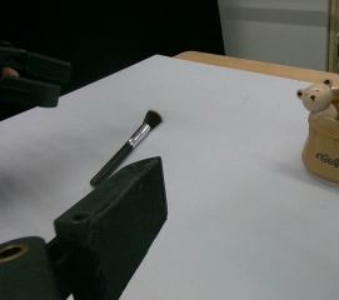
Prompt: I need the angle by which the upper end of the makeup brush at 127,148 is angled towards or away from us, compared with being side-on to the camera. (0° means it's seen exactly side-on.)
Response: Away by 36°

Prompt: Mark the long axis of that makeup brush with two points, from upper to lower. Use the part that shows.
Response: 158,114 and 92,186

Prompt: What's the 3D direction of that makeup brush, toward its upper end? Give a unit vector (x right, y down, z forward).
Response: [0.45, -0.64, 0.63]

